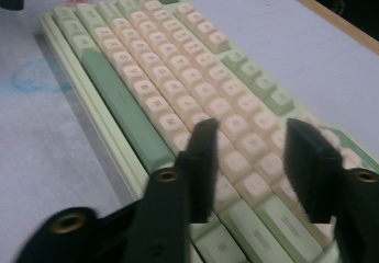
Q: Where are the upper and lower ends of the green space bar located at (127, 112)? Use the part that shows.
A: (88, 50) and (162, 167)
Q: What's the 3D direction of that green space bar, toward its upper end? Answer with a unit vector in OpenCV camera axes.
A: [-0.52, -0.70, 0.49]
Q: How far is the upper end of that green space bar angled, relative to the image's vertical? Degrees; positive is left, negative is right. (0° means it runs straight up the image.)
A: 32
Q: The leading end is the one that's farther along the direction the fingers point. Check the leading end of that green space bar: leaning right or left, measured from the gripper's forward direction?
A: Left.
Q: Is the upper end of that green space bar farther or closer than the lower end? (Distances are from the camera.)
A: Farther.
